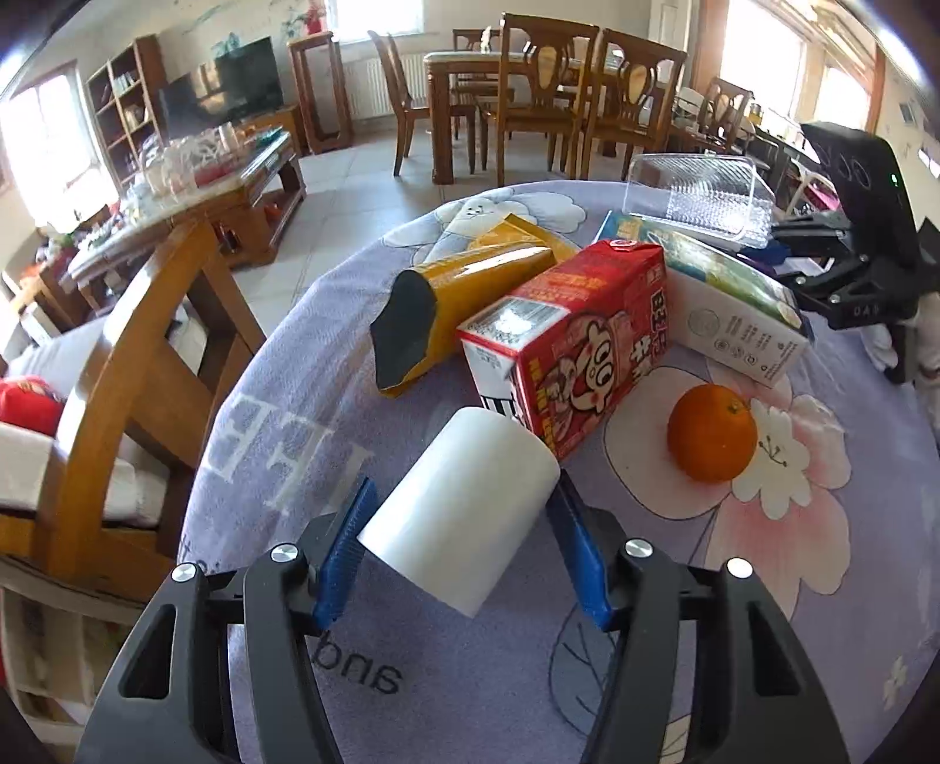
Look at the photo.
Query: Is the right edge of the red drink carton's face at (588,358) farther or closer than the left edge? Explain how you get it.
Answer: Normal (right, down, forward): x=0.60, y=0.29, z=-0.75
Result: Farther.
